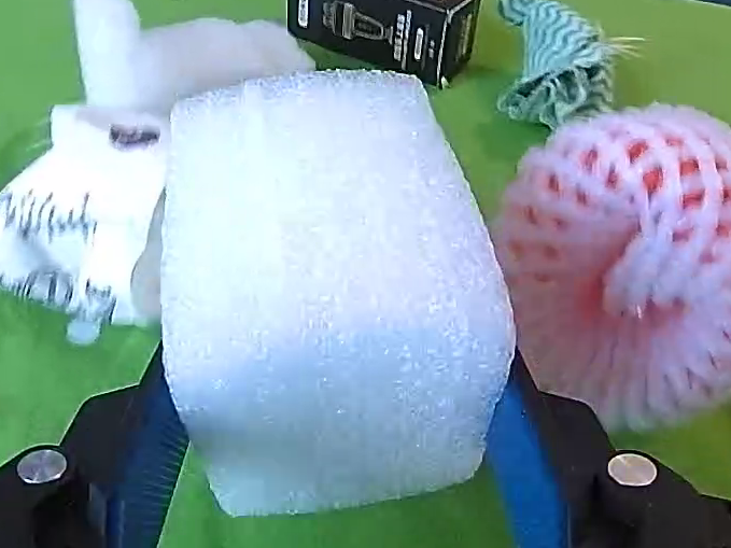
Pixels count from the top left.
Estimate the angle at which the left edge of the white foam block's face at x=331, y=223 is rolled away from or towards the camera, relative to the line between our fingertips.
0 deg

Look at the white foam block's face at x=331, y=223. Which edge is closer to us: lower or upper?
lower

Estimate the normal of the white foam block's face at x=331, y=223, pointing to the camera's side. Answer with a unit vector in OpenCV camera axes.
x=0.05, y=-0.59, z=-0.81

